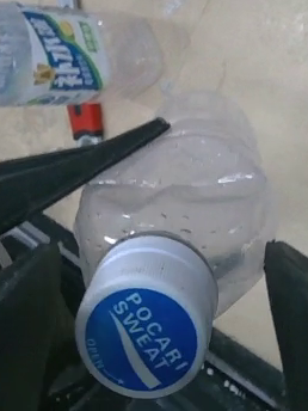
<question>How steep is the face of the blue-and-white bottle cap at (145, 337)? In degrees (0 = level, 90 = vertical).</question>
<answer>30 degrees.</answer>
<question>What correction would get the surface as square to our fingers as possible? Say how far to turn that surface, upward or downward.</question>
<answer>Turn it downward by 31 degrees.</answer>
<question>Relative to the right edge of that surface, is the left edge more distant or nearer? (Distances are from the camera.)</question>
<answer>More distant.</answer>
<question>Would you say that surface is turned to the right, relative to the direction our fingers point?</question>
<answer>No.</answer>
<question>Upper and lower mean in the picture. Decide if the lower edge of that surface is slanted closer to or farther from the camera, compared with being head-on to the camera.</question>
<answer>Farther from the camera.</answer>
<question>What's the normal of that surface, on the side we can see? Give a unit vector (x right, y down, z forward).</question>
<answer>x=-0.17, y=0.32, z=-0.93</answer>
